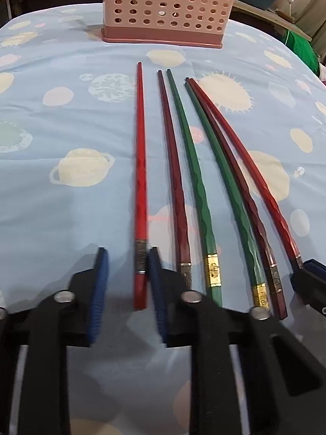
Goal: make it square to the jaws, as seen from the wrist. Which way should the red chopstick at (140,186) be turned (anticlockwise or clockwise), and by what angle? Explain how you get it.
Ends: upper (138,62); lower (140,309)
Axis, lower to upper (right, down, forward): x=-0.04, y=-0.93, z=0.37
Fingers: x=-0.16, y=-0.36, z=0.92
Result: turn it anticlockwise by 2°

